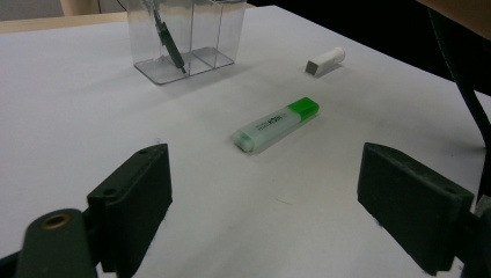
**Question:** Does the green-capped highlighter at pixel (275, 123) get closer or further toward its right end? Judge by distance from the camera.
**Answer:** further

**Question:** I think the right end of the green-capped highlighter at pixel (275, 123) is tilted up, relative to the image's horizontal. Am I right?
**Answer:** yes

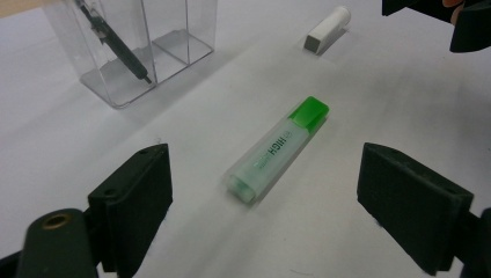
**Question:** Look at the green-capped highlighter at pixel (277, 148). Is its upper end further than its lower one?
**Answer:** yes

